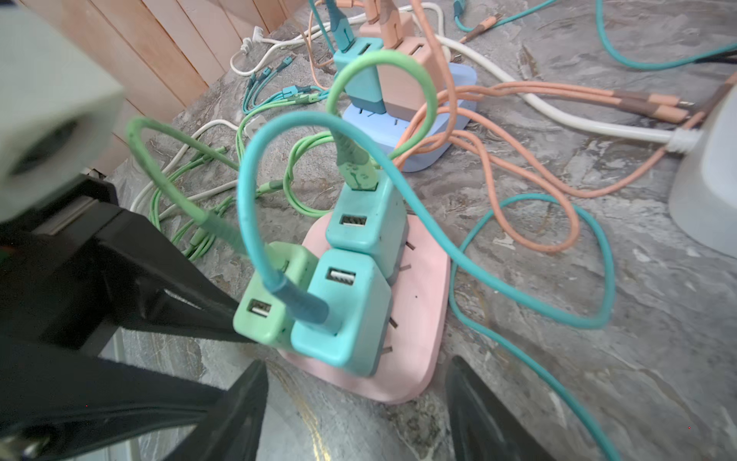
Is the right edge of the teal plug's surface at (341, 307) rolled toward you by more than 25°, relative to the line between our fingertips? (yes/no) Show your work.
Normal (right, down, forward): (-0.20, -0.49, -0.85)
Line between the fingertips: (1.00, 0.00, 0.08)
Result: no

